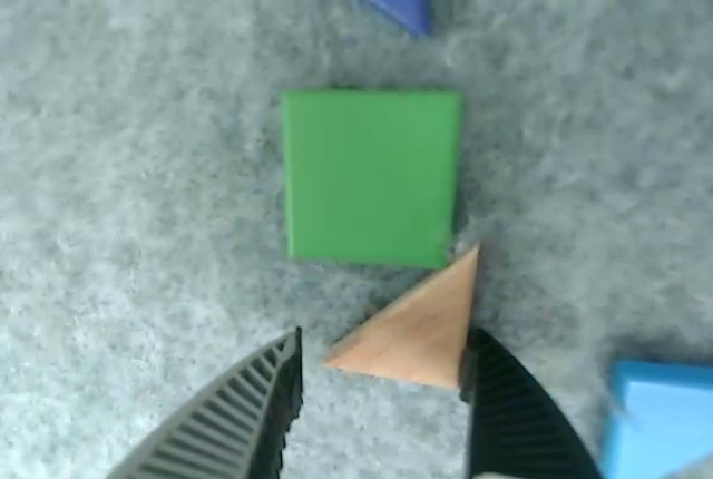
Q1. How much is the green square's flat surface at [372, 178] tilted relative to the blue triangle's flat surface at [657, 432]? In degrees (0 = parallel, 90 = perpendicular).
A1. 4 degrees

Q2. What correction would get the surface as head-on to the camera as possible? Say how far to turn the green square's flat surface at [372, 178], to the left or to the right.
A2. turn it to the right by 9 degrees

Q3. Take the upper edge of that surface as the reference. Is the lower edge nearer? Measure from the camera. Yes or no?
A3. no

